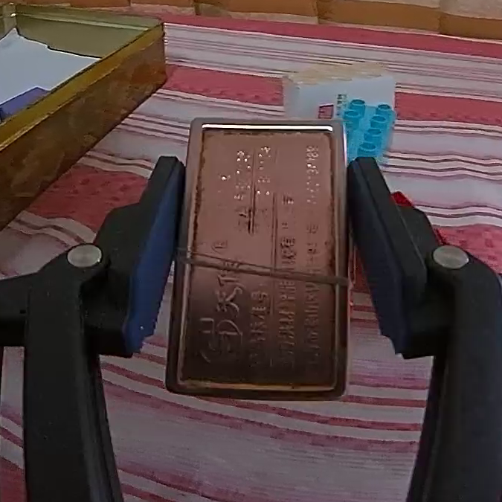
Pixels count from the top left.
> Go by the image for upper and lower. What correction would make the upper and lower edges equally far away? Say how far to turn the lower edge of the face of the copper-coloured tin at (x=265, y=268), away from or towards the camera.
turn it 13° away from the camera
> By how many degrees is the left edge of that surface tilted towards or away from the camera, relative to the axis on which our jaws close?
2° away
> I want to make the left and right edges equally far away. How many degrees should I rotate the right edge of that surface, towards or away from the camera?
turn it 2° away from the camera
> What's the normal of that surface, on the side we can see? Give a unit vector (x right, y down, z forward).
(-0.06, -0.26, -0.96)
